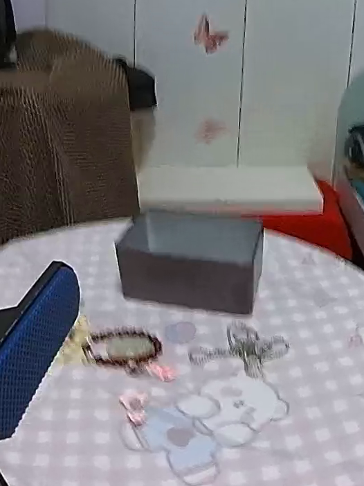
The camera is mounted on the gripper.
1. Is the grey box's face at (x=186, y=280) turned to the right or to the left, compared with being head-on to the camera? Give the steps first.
Normal (right, down, forward): (-0.28, 0.51, -0.81)
Result: Left
